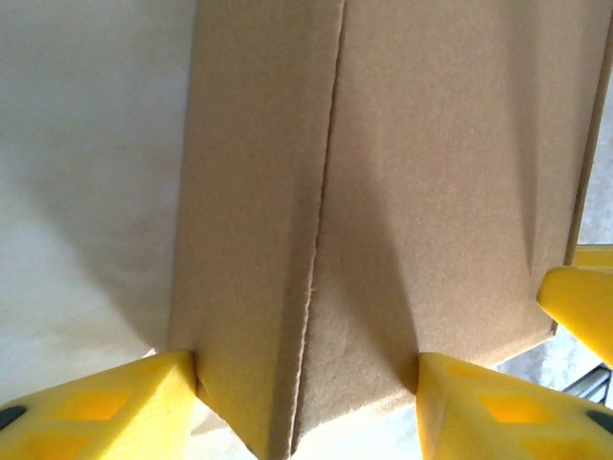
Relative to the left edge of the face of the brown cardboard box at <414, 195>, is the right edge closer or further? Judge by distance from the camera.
further
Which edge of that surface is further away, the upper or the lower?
lower
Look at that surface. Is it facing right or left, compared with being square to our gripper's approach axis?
right
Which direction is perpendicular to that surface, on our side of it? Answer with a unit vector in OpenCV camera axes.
x=0.63, y=0.14, z=-0.76
